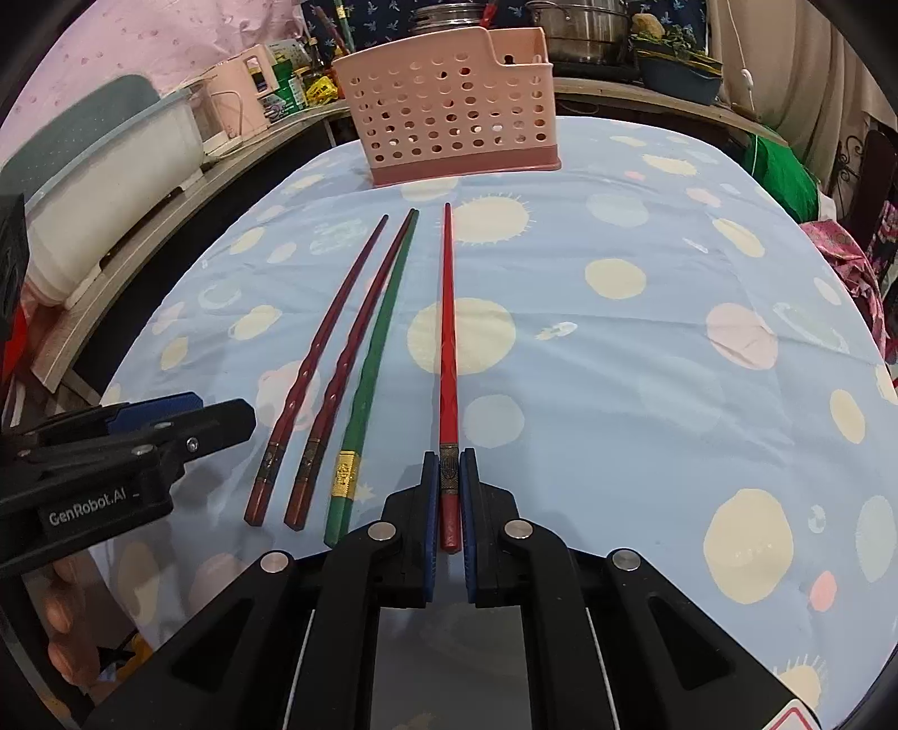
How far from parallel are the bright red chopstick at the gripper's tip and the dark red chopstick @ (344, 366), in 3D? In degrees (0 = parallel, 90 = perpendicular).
9 deg.

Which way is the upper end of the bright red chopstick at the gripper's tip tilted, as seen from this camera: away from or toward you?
Away.

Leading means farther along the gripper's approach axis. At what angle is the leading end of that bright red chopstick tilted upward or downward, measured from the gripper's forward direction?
38 deg up.

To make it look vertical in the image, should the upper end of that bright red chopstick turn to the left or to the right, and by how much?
Turn it 1 deg right.

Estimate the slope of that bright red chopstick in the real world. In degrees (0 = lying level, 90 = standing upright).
1 deg.

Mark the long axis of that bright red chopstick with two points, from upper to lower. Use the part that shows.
(447, 203) and (450, 552)

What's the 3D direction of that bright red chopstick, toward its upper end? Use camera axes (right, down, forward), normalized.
(-0.01, -0.78, 0.63)

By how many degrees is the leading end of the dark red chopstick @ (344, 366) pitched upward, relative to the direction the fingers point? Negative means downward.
40

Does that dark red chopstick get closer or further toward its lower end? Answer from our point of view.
Closer.

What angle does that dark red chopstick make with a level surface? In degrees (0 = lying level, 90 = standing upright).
1 deg.

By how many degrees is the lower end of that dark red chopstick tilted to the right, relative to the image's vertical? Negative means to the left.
-21

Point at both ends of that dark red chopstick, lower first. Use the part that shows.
(291, 528) and (413, 209)

